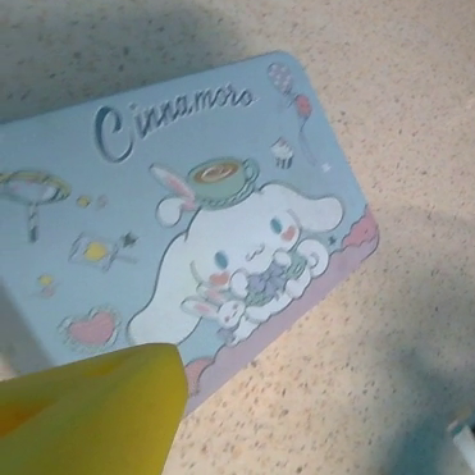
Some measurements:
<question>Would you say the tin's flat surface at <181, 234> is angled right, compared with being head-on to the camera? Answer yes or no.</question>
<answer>Yes.</answer>
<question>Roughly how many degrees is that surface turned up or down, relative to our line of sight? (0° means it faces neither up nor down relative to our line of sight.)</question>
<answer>Up by 9°.</answer>
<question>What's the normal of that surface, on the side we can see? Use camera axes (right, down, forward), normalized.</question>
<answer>[0.51, -0.14, -0.85]</answer>
